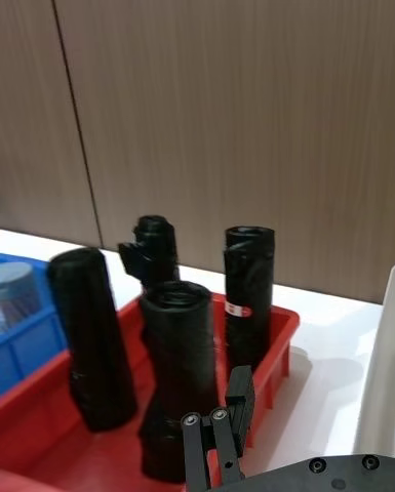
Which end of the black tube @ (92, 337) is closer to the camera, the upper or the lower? Upper.
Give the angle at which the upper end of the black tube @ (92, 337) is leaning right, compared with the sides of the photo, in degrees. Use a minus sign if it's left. -12
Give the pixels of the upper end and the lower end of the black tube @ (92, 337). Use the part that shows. (73, 249) and (111, 428)
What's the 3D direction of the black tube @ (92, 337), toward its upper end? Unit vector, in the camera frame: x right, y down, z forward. [-0.08, -0.93, -0.36]
